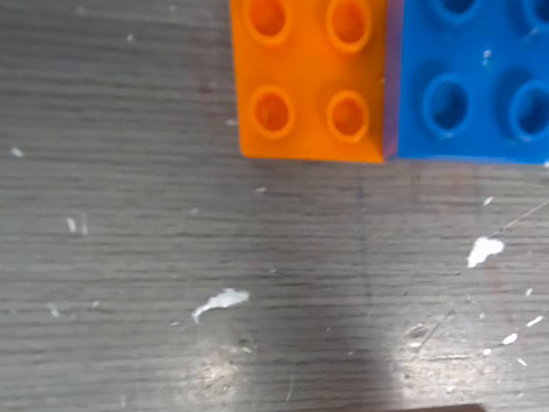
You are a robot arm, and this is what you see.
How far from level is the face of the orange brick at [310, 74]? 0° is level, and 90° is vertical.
2°.

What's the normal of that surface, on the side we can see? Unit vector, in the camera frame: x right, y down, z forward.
x=-0.07, y=0.09, z=-0.99

